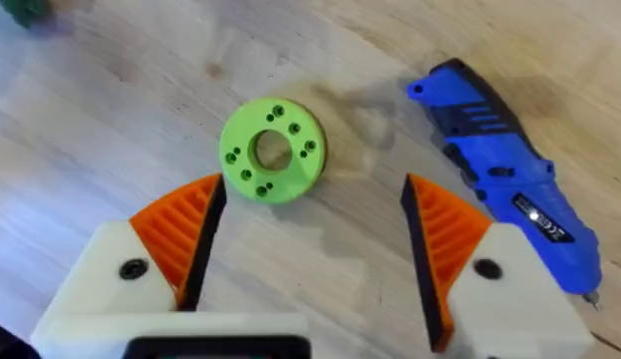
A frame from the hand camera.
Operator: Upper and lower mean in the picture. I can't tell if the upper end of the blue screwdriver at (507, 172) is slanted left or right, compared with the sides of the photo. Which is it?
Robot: left
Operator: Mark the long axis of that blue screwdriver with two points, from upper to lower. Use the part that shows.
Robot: (428, 69) and (604, 298)
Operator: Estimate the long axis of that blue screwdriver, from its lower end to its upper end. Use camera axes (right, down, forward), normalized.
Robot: (-0.57, -0.82, 0.08)
